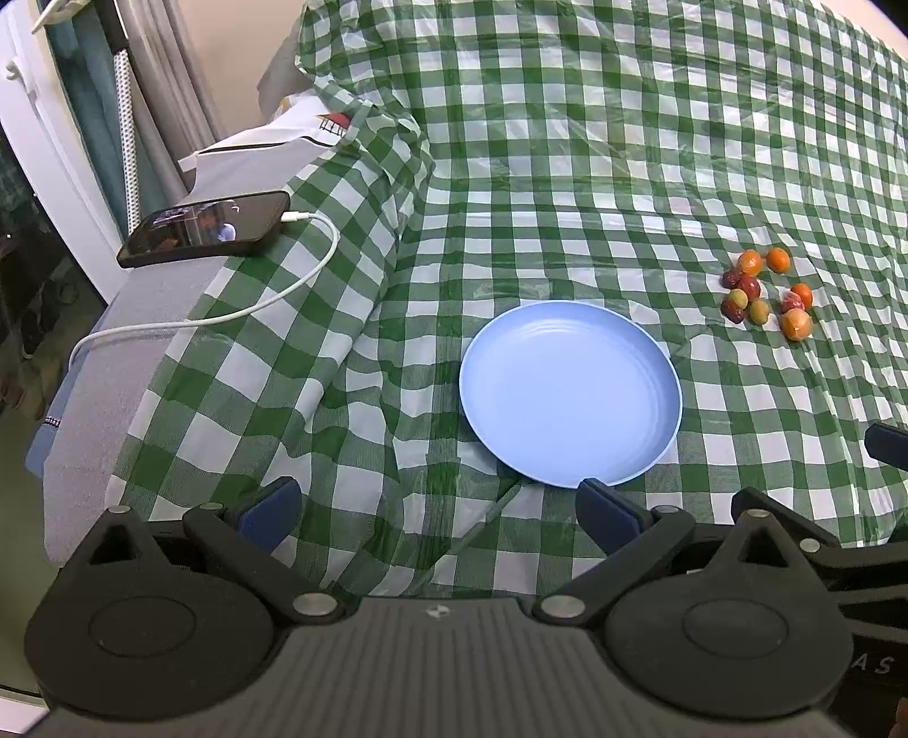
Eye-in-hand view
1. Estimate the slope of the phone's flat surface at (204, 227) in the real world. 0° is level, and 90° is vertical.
7°
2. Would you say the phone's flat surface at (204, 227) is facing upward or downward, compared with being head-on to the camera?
upward
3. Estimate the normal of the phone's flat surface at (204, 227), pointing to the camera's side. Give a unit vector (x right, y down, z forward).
(0.05, -0.58, -0.81)
